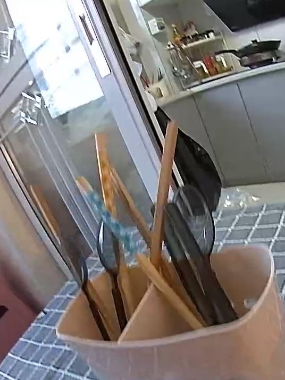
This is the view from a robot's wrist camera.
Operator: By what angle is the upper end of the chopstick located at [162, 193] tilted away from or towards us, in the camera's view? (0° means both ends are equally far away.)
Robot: 2° towards us.
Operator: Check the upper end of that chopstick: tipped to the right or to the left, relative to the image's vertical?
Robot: To the right.
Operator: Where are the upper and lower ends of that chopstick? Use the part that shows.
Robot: [174, 120] and [153, 267]
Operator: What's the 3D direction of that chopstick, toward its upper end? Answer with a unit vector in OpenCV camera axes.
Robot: (0.11, -0.99, -0.03)
